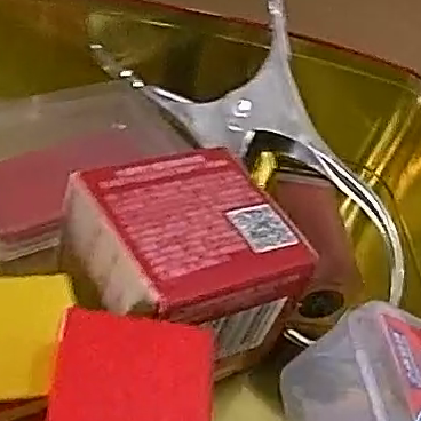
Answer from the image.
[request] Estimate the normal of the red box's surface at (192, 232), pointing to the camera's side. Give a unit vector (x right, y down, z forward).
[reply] x=0.27, y=-0.70, z=-0.66
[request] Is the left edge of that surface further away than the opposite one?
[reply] No
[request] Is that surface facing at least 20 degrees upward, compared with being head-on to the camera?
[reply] Yes
